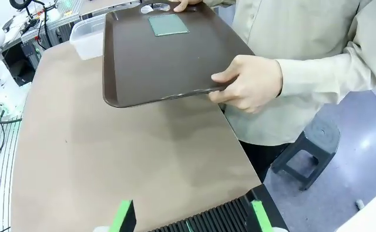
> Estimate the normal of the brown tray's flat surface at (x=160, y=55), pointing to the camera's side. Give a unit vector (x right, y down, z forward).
x=0.04, y=-0.63, z=-0.78
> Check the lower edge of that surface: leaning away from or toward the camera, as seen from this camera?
toward
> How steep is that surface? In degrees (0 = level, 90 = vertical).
3 degrees
